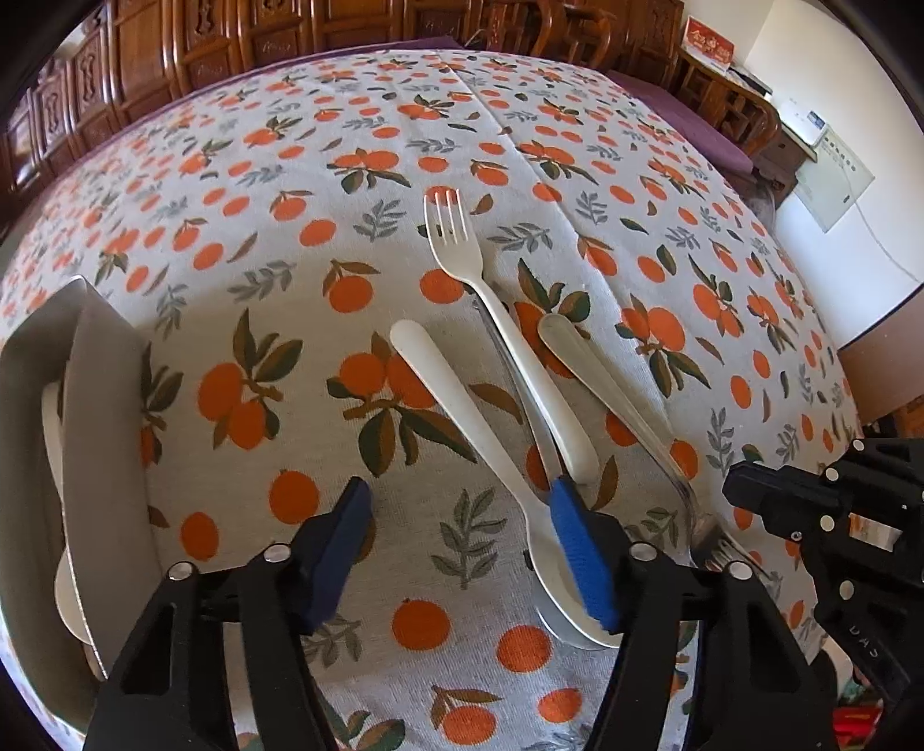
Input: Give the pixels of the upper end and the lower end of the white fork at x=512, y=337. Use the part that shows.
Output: x=421, y=198 and x=594, y=482
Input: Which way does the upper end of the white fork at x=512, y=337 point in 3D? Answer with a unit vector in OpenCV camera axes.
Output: x=-0.43, y=-0.83, z=0.36
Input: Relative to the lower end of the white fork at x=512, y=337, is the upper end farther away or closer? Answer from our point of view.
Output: Farther away.
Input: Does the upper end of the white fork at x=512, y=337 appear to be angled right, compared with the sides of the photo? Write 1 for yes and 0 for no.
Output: 0
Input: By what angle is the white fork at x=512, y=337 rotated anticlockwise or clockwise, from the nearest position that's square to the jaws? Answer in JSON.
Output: {"direction": "anticlockwise", "degrees": 31}
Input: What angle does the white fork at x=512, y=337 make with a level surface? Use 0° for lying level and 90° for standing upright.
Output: 2 degrees.
